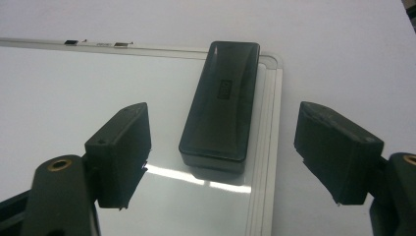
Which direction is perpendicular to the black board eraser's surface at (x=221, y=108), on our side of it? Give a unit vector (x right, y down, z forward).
[-0.11, -0.53, -0.84]
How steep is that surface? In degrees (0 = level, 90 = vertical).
1 degree
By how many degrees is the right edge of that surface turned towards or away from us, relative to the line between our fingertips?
7 degrees towards
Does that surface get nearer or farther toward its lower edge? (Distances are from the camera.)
Nearer
